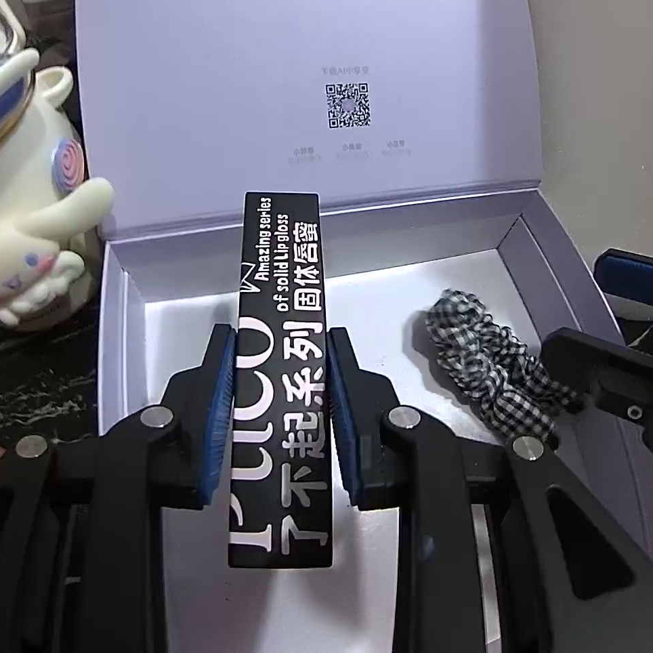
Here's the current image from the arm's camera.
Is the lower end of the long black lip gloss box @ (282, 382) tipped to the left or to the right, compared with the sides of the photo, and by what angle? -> 1 degree to the right
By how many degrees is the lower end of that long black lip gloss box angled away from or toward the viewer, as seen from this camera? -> 20 degrees toward the viewer
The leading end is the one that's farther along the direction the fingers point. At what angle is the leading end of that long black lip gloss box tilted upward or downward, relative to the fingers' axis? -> 38 degrees upward
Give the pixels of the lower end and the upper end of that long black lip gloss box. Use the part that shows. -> (286, 569) and (278, 192)
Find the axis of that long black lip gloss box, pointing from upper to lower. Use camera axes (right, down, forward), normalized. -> [0.07, 0.91, -0.40]
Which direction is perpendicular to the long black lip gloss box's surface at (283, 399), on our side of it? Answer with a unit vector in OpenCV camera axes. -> [0.14, -0.40, -0.90]
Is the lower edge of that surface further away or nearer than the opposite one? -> Nearer
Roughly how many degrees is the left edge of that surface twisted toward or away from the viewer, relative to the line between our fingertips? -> 1 degree toward the viewer
